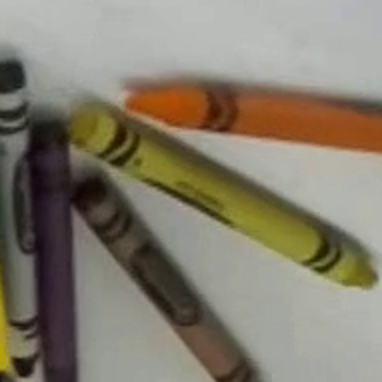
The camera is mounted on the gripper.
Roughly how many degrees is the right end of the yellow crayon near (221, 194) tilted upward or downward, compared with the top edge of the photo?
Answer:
Down by 28°
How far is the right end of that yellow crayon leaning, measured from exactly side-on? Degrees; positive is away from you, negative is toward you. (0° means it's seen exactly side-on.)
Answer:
30
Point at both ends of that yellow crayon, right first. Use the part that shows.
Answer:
(378, 278) and (72, 114)
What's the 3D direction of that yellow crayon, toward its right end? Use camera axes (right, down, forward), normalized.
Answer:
[0.75, 0.44, 0.49]
